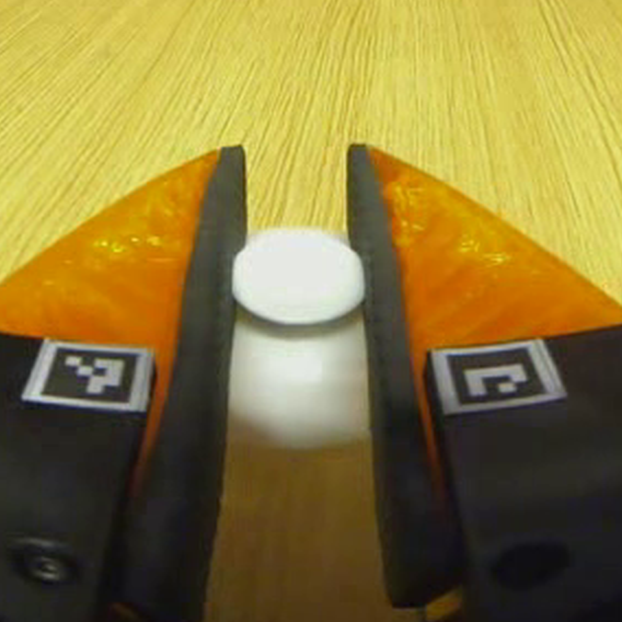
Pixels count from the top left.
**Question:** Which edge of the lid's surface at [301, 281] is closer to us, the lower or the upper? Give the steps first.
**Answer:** Normal (right, down, forward): [-0.01, -0.53, -0.85]
Result: The lower edge.

